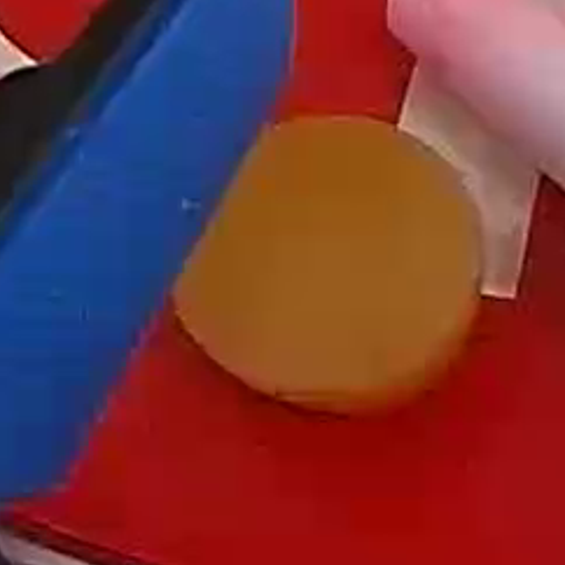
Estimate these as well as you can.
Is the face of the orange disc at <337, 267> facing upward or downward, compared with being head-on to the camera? upward
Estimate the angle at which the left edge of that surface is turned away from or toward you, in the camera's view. away from me by 14 degrees
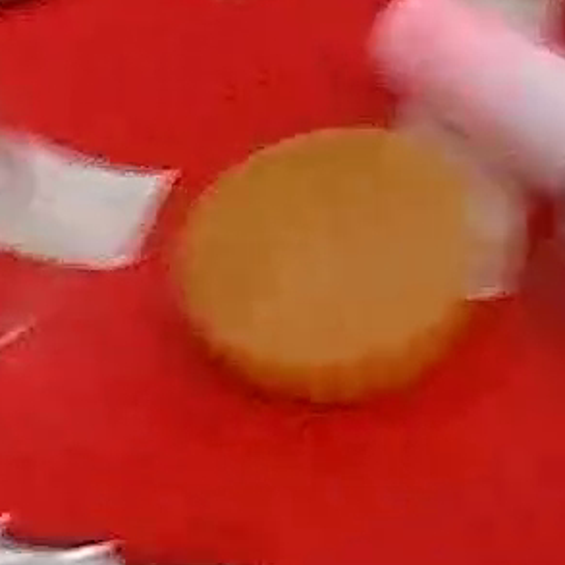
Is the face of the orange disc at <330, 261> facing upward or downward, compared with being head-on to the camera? upward
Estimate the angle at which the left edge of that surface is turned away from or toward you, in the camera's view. away from me by 14 degrees
